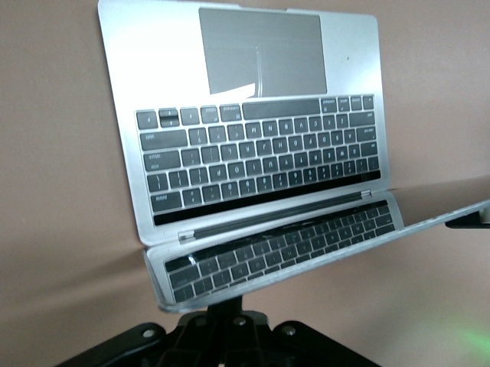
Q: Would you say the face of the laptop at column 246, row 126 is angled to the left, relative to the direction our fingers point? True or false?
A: false
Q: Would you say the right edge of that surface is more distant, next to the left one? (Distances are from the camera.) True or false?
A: true
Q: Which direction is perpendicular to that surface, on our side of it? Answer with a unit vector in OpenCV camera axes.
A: x=0.38, y=0.06, z=-0.92
